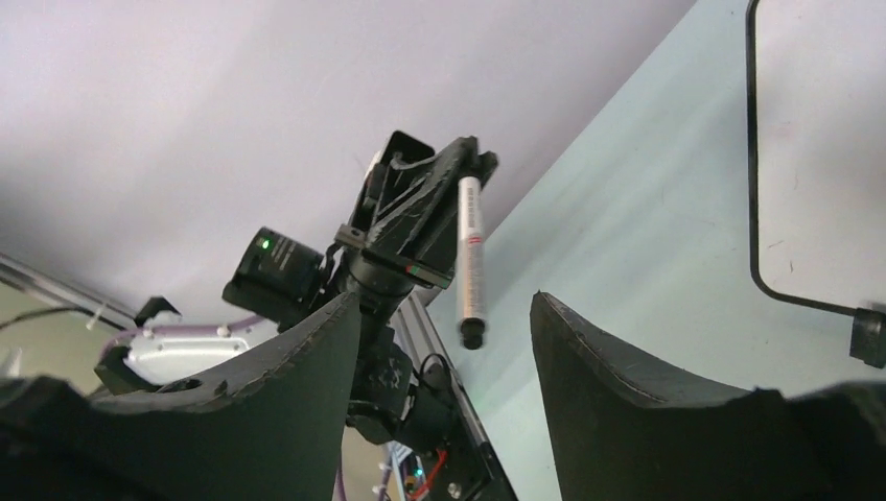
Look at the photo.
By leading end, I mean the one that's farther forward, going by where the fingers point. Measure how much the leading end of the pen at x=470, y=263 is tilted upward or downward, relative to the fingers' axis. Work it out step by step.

Ends: upper x=468, y=176; lower x=473, y=350
Axis, lower to upper (right, down, forward): x=0.02, y=-0.67, z=0.75
Fingers: x=0.01, y=-0.77, z=0.64
Result: Down by 9 deg.

